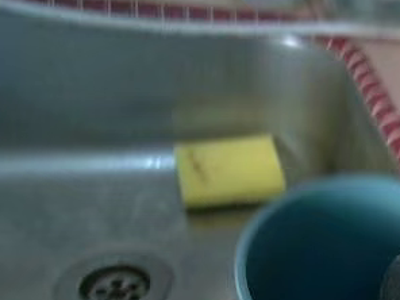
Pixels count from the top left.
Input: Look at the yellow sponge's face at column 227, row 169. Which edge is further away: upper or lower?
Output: The upper edge
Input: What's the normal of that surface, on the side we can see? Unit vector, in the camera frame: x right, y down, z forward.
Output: (-0.03, -0.61, -0.80)
